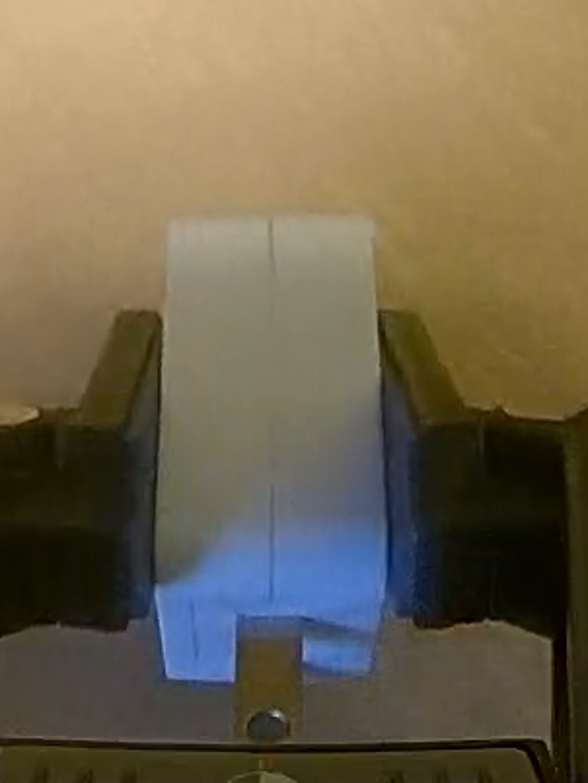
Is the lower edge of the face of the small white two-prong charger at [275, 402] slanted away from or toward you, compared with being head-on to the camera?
Toward me.
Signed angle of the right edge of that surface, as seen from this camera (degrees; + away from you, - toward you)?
-2
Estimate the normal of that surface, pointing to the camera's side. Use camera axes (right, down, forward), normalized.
x=-0.02, y=-0.63, z=-0.78
